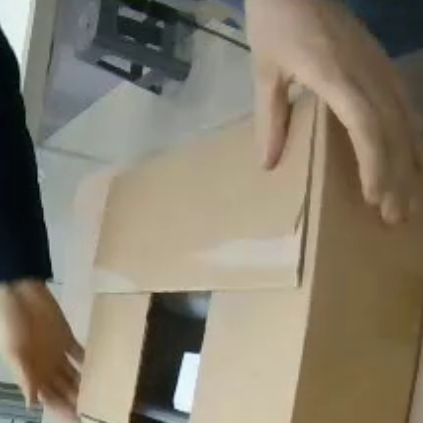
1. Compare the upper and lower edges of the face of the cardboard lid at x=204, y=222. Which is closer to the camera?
Lower.
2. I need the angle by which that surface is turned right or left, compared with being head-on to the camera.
63 degrees left.
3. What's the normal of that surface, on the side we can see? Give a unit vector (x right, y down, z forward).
[-0.86, -0.25, -0.44]
